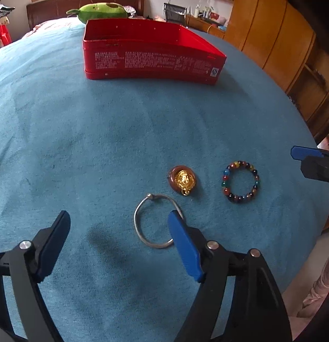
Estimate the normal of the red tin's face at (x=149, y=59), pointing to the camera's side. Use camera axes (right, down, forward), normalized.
[0.24, 0.88, -0.41]
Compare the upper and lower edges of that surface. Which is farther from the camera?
lower
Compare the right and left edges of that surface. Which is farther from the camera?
right
